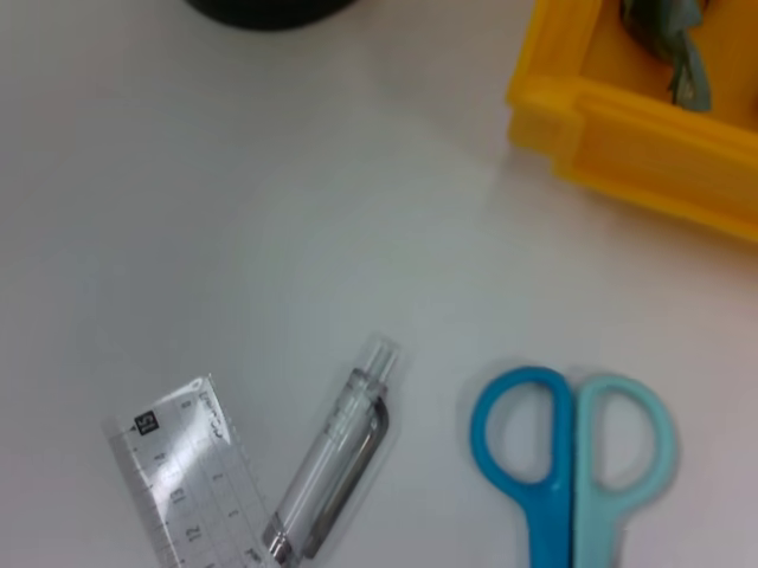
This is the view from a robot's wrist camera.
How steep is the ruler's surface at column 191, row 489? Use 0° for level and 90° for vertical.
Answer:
5°.
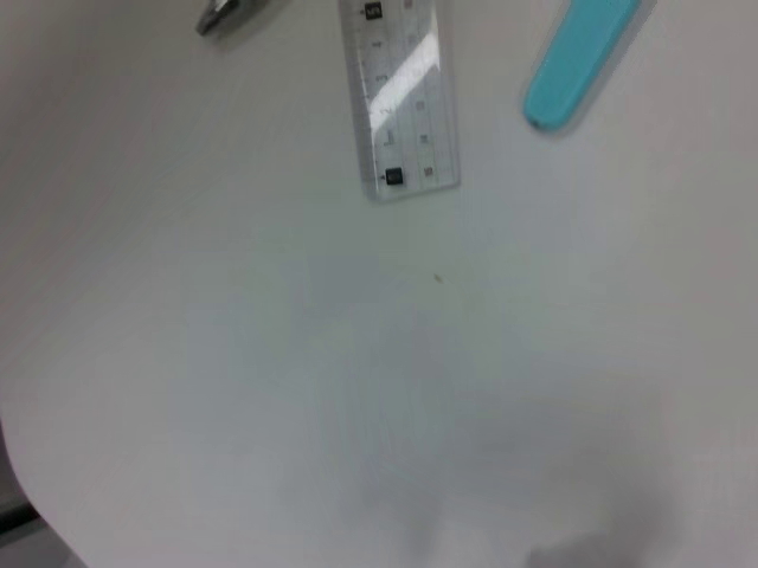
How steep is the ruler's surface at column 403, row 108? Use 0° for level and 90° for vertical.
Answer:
2°.
